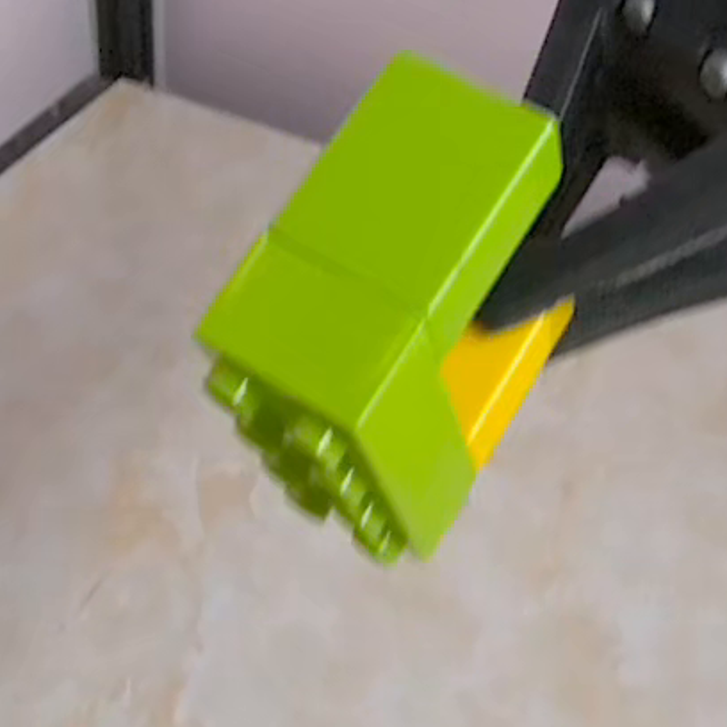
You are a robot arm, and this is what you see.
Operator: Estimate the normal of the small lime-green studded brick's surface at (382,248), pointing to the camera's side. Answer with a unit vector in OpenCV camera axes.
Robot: [-0.13, -0.34, -0.93]
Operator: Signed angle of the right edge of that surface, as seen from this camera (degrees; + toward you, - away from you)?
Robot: 7
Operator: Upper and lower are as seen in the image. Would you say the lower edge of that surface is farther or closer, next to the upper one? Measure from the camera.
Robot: Closer
